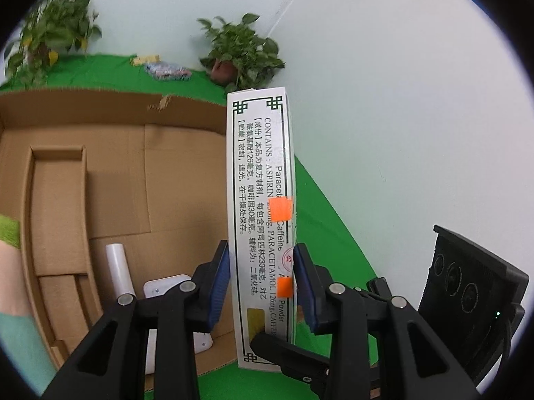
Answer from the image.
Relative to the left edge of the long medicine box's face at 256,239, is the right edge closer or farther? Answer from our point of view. Closer
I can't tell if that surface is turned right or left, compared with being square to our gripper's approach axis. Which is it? Left
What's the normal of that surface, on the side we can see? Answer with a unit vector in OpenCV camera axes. [-0.28, 0.04, -0.96]
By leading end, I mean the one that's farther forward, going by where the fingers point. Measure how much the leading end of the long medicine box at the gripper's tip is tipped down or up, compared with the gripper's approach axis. 74° up
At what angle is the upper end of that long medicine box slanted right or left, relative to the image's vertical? 2° left
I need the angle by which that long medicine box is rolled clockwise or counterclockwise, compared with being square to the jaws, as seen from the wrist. 2° counterclockwise
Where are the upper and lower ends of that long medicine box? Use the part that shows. 257,87 and 267,372
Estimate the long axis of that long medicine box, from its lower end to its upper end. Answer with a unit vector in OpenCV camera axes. [-0.04, -1.00, -0.03]
